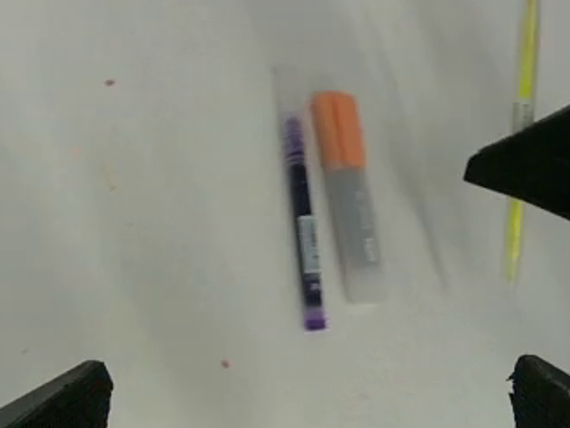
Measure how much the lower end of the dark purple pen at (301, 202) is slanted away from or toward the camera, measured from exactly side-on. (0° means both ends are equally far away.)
Toward by 21°.
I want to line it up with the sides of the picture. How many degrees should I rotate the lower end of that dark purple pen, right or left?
Turn it left by 6°.
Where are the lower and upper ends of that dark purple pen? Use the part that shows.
(315, 330) and (286, 69)
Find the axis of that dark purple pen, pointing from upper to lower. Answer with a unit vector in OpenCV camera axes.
(0.10, 0.94, -0.34)
